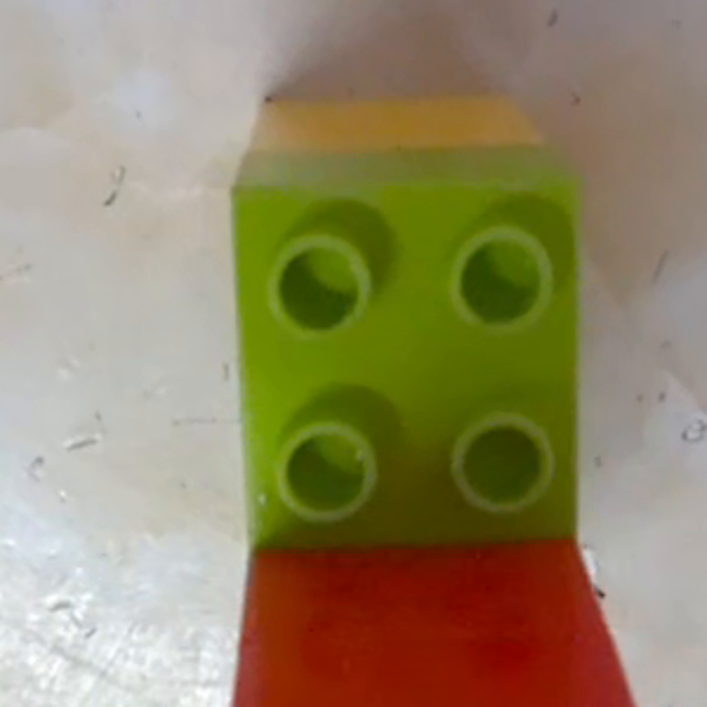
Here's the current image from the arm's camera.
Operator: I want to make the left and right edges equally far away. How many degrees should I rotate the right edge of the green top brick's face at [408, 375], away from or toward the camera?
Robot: 0°
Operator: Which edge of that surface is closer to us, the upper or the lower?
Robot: Upper
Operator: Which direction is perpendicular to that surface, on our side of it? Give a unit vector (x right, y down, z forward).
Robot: [-0.03, 0.22, -0.97]
